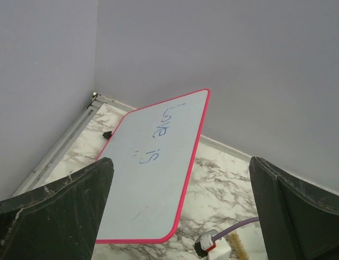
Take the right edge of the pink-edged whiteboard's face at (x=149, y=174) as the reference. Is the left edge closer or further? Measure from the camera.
Further
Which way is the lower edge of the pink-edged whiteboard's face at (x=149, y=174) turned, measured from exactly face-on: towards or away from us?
Towards
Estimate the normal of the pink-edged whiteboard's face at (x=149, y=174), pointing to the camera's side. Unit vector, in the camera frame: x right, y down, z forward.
[-0.48, -0.73, -0.49]
